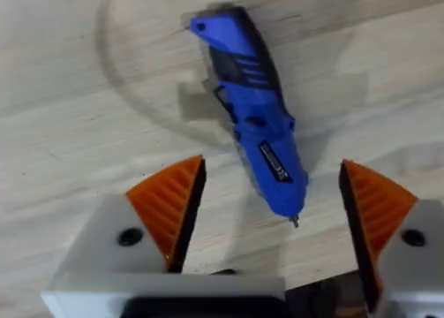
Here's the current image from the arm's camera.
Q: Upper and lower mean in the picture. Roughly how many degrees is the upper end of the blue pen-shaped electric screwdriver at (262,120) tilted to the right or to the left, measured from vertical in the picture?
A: left by 18°
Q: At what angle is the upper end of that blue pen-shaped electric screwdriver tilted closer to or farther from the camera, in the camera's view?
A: closer by 21°
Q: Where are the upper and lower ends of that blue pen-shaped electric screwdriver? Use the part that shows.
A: (225,7) and (295,226)
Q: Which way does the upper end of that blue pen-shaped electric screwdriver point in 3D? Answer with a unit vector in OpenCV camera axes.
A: [-0.34, -0.86, -0.39]
